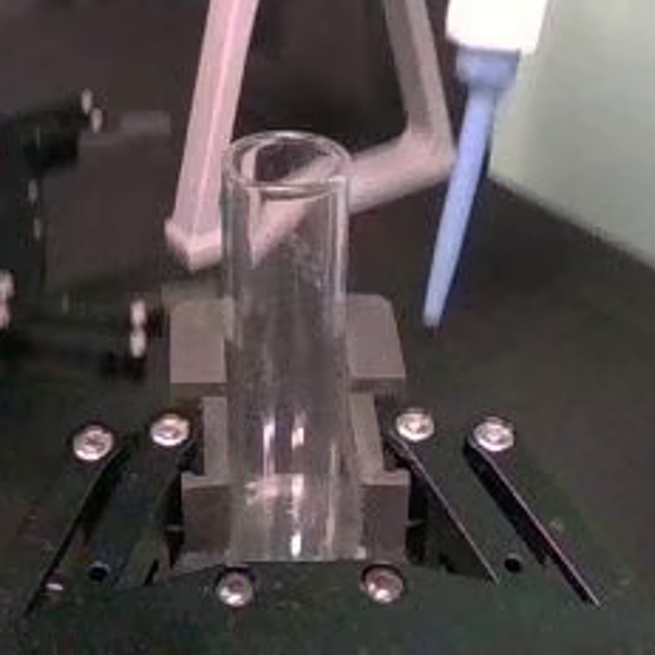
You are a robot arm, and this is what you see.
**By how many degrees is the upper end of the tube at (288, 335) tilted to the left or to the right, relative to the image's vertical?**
To the left by 2°

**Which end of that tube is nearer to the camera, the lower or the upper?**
The upper end

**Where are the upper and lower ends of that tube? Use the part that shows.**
(281, 132) and (295, 560)

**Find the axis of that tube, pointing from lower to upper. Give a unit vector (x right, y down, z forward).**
x=-0.01, y=-0.92, z=-0.39

